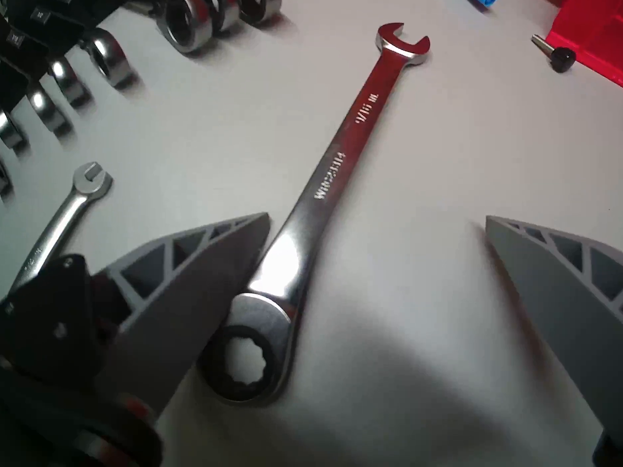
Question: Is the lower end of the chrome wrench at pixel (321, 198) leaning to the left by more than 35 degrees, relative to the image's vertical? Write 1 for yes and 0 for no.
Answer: 0

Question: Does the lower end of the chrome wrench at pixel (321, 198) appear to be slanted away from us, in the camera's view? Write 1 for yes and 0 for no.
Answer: 0

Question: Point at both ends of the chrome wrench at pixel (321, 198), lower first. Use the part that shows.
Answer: (223, 397) and (408, 27)

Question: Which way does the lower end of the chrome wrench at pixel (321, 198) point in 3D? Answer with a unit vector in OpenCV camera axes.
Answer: x=-0.42, y=0.87, z=-0.28

